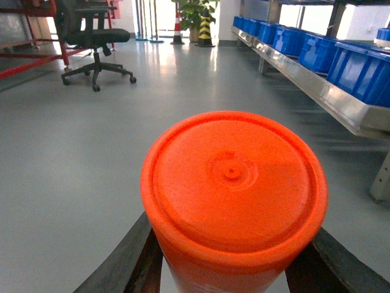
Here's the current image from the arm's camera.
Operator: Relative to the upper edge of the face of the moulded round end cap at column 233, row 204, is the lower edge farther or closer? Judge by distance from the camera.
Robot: closer
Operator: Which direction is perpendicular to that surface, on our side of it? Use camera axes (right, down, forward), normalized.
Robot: (0.01, -0.41, -0.91)
